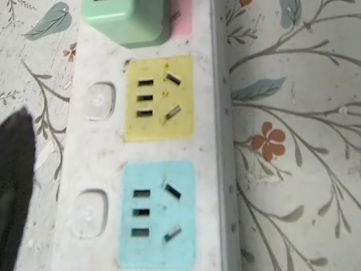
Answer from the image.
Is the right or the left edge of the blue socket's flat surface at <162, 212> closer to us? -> right
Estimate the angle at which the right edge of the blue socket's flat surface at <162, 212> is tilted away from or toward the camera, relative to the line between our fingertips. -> toward by 16 degrees
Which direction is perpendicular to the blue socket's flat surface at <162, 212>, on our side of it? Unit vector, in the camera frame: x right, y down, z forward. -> x=-0.31, y=-0.04, z=-0.95
